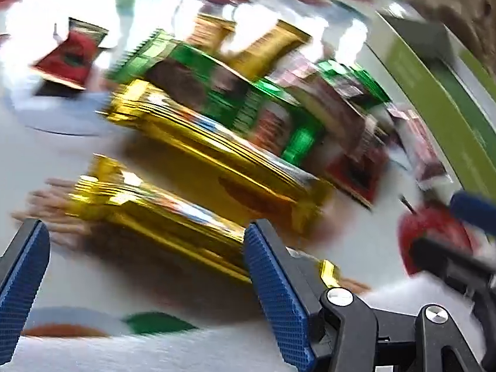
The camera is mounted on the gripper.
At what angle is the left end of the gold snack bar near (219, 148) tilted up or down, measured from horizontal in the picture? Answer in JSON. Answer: {"direction": "up", "degrees": 30}
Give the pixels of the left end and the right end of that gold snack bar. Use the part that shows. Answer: (115, 89) and (321, 209)
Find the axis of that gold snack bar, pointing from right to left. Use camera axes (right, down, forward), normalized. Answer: x=-0.86, y=-0.51, z=-0.02
